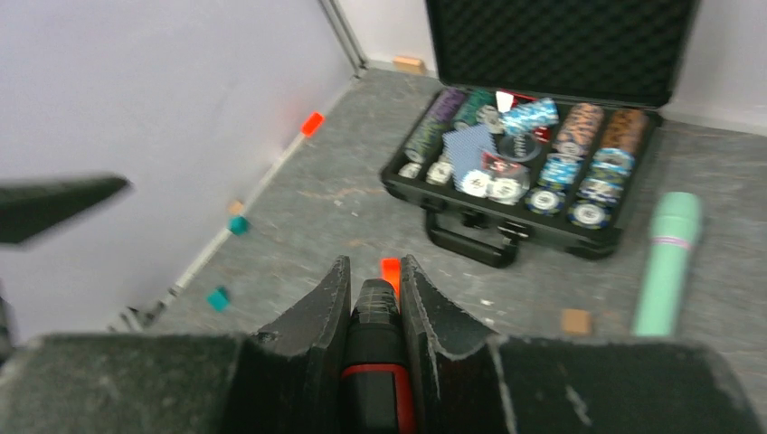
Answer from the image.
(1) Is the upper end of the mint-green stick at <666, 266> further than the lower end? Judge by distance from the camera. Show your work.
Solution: Ends: upper <683, 192>; lower <650, 339>
Axis, lower to upper (right, down, forward): [0.40, -0.87, 0.27]
Result: yes
